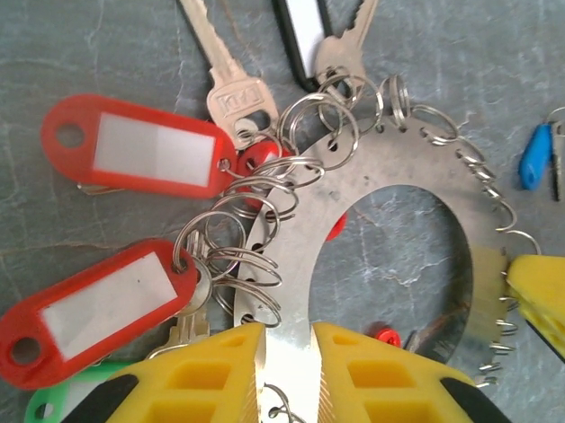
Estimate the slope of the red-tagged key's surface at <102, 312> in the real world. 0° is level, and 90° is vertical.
12°

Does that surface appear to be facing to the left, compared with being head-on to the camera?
No

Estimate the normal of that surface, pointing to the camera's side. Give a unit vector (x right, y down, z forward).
[0.64, -0.09, -0.76]

